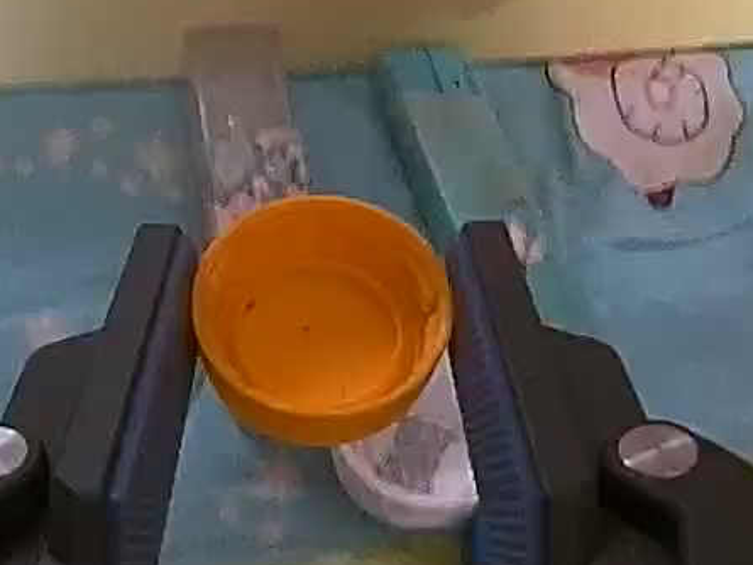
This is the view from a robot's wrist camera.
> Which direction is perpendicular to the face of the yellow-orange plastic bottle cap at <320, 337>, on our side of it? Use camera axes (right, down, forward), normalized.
x=0.14, y=-0.46, z=-0.88
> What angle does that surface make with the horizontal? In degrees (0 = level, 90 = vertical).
6°
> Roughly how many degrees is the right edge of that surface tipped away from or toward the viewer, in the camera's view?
6° away
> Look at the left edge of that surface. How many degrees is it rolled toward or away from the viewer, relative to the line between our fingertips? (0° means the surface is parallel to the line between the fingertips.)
5° toward
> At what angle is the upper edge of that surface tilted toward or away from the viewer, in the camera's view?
24° away
